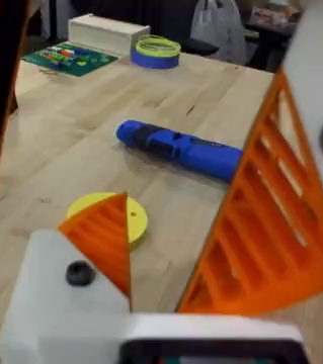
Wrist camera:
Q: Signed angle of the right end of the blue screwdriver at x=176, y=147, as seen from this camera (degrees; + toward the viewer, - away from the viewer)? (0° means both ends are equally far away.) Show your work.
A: Ends: right x=236, y=168; left x=117, y=128
Axis, left to right (right, down, forward): (0.88, 0.34, -0.33)
Result: 20
